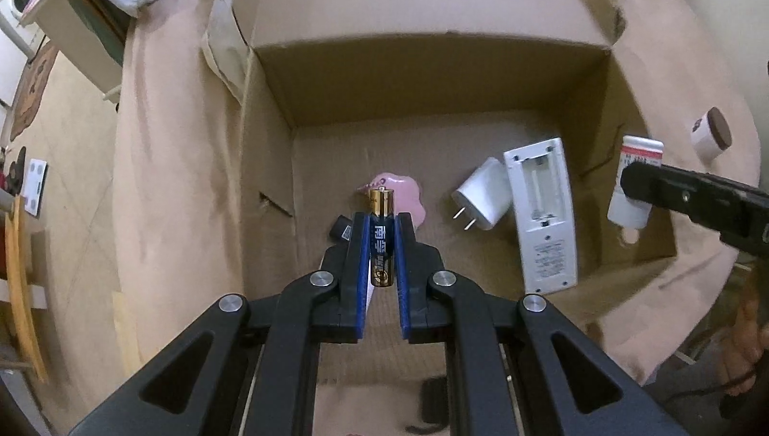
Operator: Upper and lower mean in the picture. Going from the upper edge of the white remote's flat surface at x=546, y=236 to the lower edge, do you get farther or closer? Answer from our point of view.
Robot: farther
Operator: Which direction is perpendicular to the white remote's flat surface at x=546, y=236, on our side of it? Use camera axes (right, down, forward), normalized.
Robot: x=-0.27, y=0.23, z=-0.93
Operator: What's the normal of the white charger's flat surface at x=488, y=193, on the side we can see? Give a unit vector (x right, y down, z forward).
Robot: x=0.05, y=-0.12, z=-0.99
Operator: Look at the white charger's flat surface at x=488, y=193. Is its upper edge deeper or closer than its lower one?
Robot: deeper
